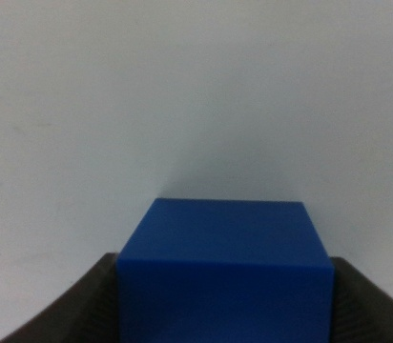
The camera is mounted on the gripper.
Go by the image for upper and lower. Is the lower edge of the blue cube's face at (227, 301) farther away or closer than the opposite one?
farther away
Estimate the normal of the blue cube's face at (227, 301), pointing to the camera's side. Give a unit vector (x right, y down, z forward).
[-0.05, 0.18, -0.98]
